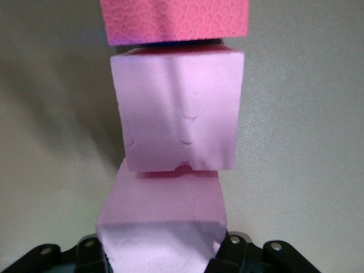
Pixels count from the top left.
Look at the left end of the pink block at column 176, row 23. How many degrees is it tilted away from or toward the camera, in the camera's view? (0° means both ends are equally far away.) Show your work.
Ends: left column 104, row 26; right column 248, row 21
Axis, right to left (right, down, forward): (-1.00, 0.02, 0.03)
Result: 2 degrees away
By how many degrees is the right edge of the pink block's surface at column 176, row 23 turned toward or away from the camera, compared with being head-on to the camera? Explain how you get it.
Normal (right, down, forward): (-0.02, 0.44, -0.90)
Result: 2 degrees toward
